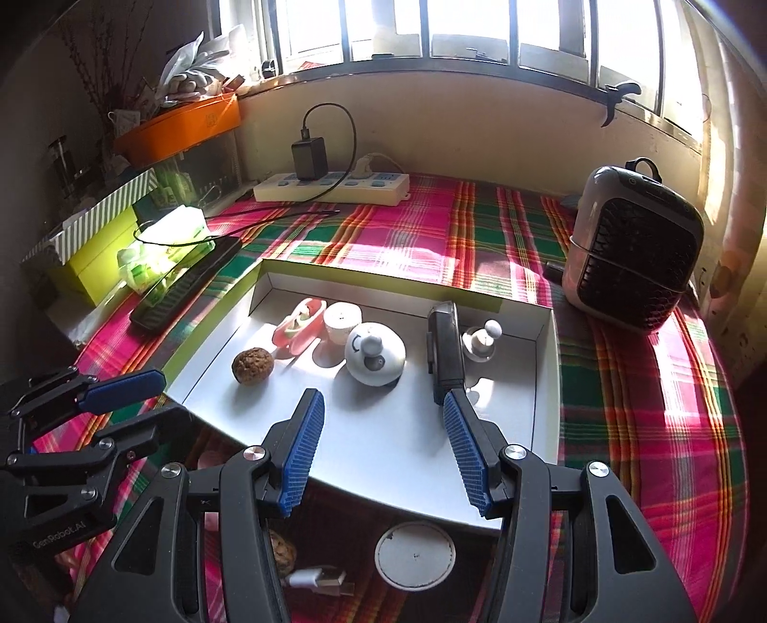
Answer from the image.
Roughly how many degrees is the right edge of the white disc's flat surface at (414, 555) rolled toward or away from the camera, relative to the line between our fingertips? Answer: Toward by 4°.
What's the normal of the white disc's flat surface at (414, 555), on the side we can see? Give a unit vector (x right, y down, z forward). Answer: [-0.06, -0.70, -0.71]
